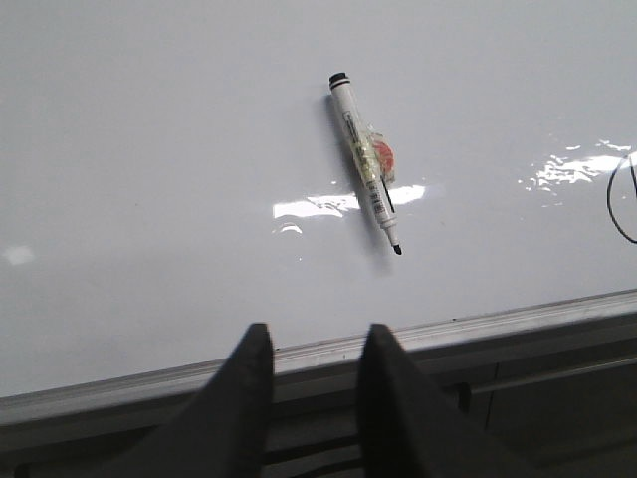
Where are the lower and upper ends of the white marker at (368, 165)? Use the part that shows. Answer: (400, 254) and (335, 74)
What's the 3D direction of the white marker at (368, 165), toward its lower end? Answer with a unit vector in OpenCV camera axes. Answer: x=0.34, y=0.94, z=0.03
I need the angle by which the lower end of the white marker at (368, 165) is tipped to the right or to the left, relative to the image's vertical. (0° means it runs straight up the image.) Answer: right by 20°
